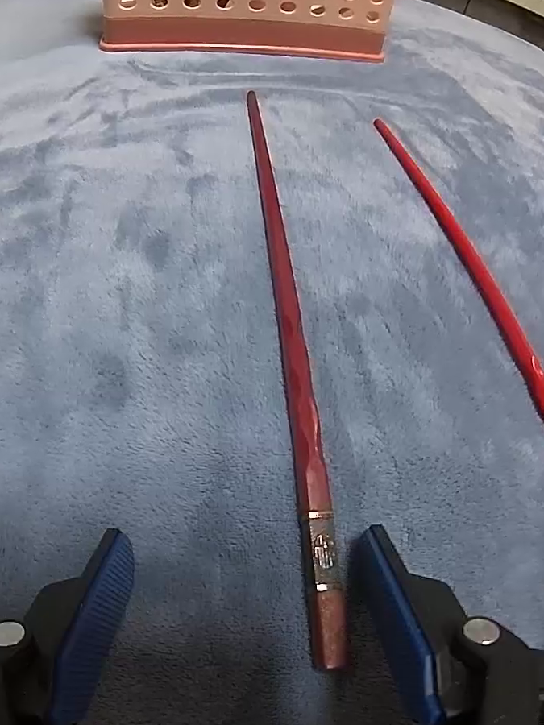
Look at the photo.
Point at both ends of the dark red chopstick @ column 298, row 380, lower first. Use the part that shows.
column 332, row 670 and column 250, row 92

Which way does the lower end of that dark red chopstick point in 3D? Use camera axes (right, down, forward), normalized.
(0.10, 0.85, -0.51)

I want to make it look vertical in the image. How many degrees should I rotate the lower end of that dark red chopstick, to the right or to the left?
Turn it to the left by 8°

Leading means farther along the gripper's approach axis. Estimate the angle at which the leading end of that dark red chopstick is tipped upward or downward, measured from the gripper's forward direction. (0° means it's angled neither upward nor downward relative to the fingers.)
Upward by 49°

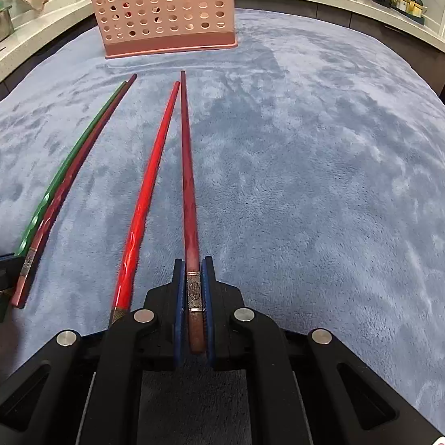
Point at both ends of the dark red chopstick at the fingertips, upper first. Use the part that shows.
column 182, row 70 and column 197, row 353

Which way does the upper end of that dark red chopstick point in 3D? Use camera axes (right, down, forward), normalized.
(-0.11, -0.86, 0.50)

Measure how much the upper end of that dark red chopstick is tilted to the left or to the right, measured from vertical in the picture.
To the left by 3°

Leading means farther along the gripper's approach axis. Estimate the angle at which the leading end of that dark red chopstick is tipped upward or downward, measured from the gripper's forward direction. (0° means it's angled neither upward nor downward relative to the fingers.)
Upward by 41°

